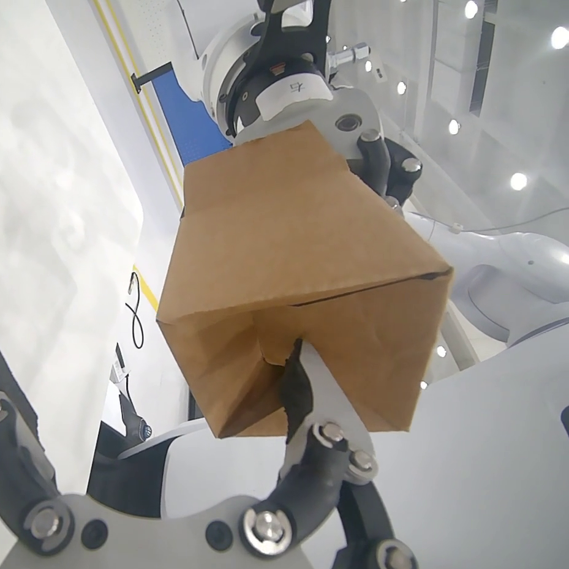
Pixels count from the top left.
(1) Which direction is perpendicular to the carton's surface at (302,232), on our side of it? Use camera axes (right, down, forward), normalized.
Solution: (-0.08, -0.71, -0.70)
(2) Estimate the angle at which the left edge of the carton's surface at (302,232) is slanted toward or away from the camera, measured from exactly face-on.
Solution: 6° away
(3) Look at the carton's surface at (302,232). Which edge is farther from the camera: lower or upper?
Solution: upper
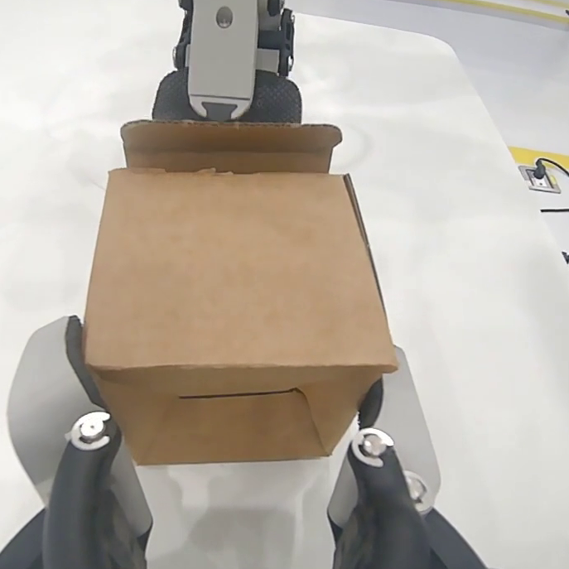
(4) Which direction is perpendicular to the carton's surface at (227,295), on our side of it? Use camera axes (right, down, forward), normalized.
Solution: (0.11, -0.66, -0.74)
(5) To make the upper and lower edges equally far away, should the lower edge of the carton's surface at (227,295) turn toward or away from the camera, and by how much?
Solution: turn it 40° away from the camera
